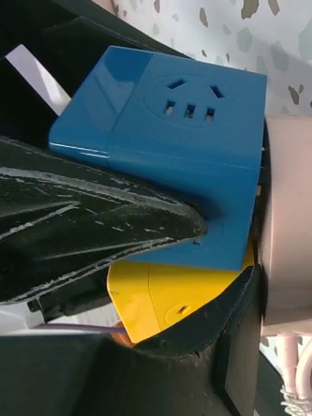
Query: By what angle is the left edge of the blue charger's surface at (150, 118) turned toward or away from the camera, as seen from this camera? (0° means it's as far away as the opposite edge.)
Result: 6 degrees away
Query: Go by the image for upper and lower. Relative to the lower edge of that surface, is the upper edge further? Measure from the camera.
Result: yes
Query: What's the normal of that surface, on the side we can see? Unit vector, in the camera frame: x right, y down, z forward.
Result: [-0.09, -0.65, -0.76]
